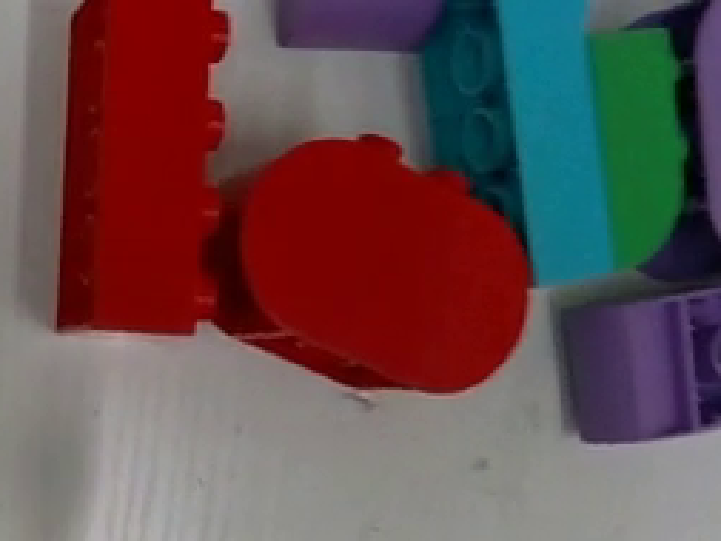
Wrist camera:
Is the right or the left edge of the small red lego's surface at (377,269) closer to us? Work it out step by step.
Normal (right, down, forward): (0.45, -0.06, -0.89)
Result: Left.
